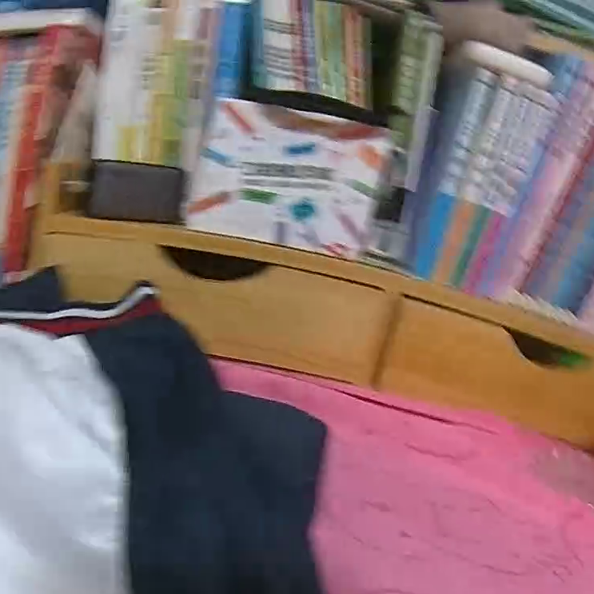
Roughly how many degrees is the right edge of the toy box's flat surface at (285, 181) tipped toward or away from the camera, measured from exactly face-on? Toward by 3°
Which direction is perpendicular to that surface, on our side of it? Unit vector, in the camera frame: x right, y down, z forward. [-0.03, 0.15, -0.99]
